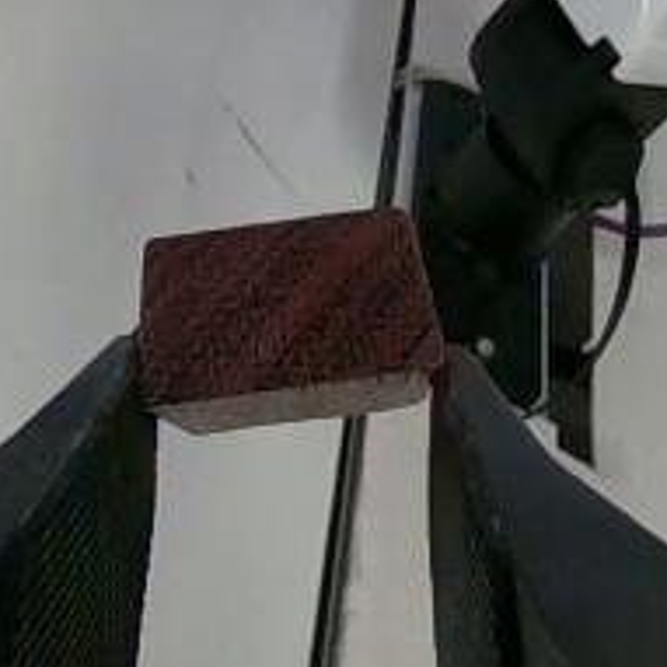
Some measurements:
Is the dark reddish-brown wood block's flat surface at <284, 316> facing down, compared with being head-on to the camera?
No.

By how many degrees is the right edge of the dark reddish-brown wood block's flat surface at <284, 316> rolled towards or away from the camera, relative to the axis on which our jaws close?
6 degrees towards.

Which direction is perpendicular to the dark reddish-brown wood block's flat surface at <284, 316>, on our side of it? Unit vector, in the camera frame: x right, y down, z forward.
(-0.10, -0.77, -0.62)

